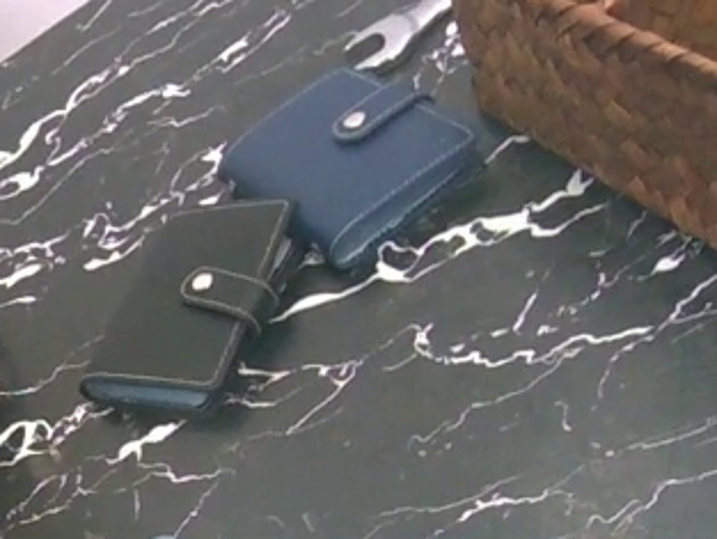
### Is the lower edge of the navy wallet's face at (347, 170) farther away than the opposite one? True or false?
false

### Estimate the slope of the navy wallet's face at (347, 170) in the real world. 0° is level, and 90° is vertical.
2°

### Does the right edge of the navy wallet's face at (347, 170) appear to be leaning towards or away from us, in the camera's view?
towards us

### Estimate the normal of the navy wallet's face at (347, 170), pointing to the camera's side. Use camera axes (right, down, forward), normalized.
x=-0.29, y=-0.64, z=-0.71

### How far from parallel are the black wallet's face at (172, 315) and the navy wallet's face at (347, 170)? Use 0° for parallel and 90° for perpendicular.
3°

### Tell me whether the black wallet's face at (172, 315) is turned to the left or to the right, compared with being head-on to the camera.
to the left

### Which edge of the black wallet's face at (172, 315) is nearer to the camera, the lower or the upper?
the lower edge

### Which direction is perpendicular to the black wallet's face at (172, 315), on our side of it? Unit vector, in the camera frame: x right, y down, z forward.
x=-0.32, y=-0.61, z=-0.72

